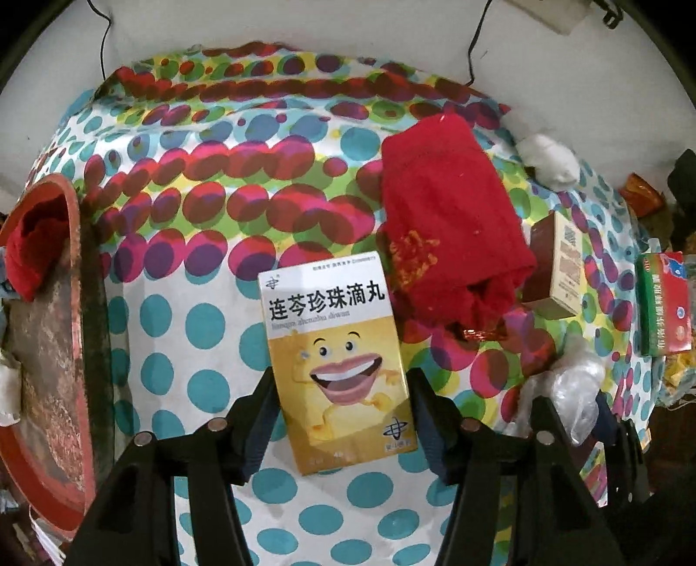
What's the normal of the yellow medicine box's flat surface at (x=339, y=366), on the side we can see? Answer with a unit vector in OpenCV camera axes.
x=0.04, y=-0.23, z=-0.97
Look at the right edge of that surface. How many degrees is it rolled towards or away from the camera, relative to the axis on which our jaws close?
Away by 1 deg.
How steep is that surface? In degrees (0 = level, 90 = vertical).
2 deg.
